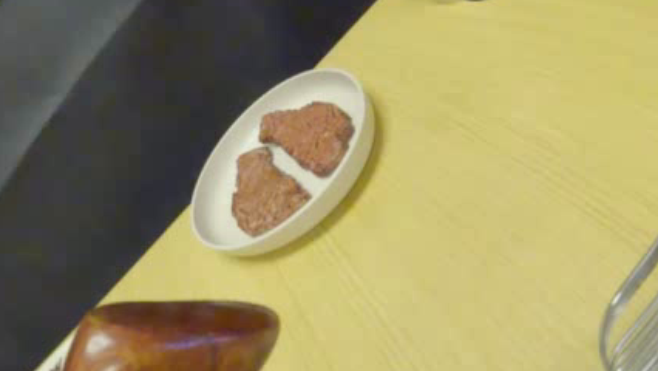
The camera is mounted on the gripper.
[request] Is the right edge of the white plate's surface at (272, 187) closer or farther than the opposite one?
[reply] Closer
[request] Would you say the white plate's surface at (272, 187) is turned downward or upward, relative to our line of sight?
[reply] Upward
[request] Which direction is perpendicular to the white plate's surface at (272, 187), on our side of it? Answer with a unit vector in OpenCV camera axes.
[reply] x=-0.59, y=-0.55, z=-0.59
